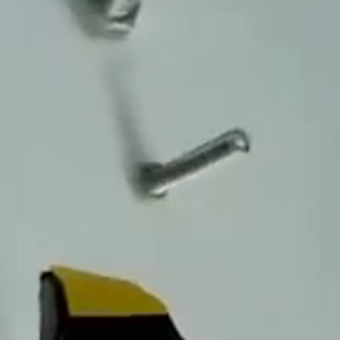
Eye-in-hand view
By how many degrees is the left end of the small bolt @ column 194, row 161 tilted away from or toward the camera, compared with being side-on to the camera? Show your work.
Ends: left column 139, row 186; right column 247, row 134
Axis, right to left (right, down, forward): [-0.56, 0.23, 0.79]
Result: Away by 51 degrees
